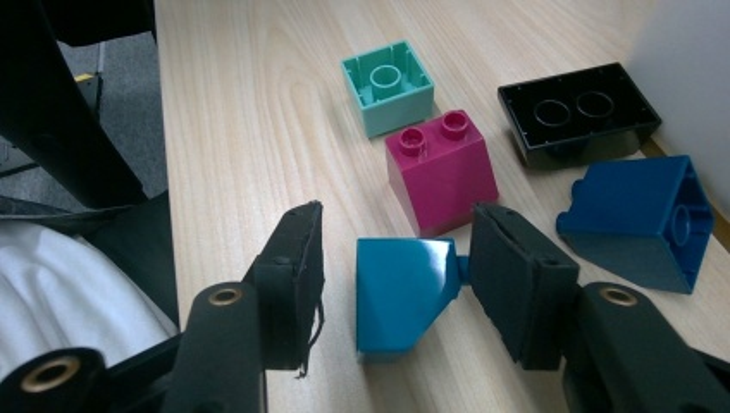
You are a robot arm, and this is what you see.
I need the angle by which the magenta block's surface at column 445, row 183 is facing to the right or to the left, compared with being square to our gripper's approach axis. 8° right
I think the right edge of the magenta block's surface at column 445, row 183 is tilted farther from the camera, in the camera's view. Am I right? yes
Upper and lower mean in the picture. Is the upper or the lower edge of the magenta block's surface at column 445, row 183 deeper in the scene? lower
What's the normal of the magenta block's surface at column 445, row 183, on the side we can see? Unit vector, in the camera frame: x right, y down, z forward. [0.15, 0.27, -0.95]
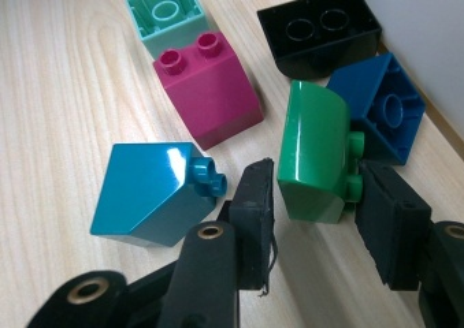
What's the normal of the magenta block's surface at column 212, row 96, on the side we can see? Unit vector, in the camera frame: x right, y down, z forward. [0.12, 0.31, -0.94]
